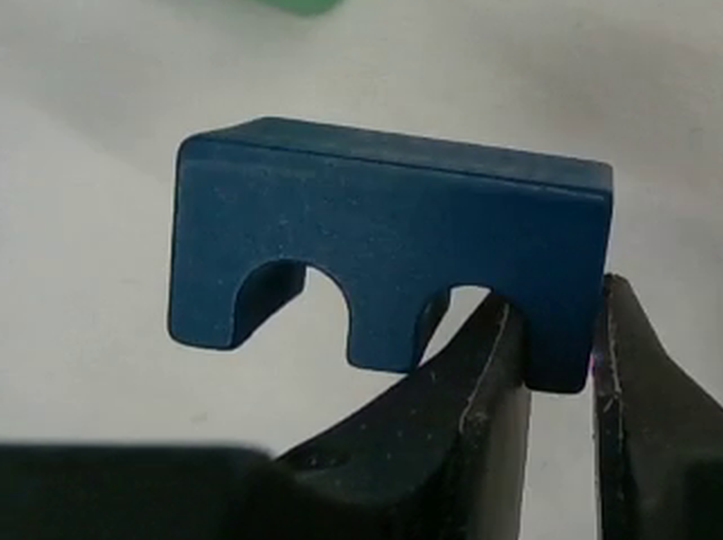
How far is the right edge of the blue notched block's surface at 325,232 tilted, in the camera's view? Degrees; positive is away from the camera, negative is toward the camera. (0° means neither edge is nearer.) -18
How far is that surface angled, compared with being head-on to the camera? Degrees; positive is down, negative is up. 16
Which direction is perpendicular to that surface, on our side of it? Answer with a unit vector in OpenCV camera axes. x=-0.25, y=0.31, z=-0.92
